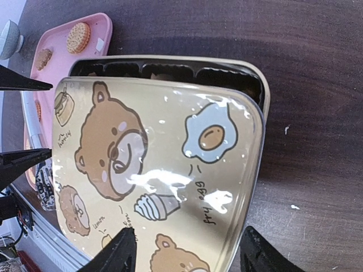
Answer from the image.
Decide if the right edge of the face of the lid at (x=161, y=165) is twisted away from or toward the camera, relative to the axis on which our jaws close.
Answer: toward
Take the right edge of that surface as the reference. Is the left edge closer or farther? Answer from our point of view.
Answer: farther
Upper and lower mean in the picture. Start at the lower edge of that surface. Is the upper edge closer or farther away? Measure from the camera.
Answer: closer
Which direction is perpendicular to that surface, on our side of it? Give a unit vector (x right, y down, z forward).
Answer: x=-0.43, y=0.09, z=-0.90
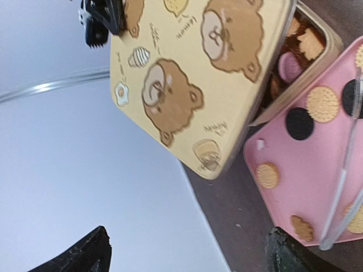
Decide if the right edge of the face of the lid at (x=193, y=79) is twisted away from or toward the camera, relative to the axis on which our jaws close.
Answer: toward
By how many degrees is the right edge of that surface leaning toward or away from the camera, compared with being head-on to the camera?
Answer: 38 degrees toward
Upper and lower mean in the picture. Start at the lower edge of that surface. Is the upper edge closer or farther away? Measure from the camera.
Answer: closer
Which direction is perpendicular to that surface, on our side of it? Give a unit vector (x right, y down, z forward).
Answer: x=-0.66, y=0.36, z=-0.66
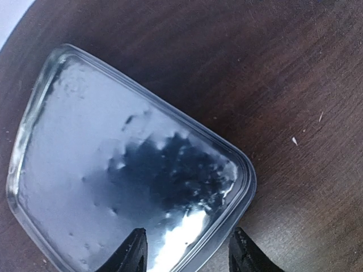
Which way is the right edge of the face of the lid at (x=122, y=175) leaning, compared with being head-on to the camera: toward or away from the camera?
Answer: toward
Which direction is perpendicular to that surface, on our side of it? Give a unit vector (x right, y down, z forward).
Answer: x=-0.22, y=-0.02, z=-0.98
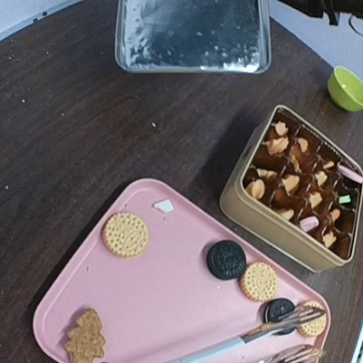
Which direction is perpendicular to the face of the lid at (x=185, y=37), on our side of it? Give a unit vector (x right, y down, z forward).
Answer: x=0.13, y=-0.04, z=-0.99
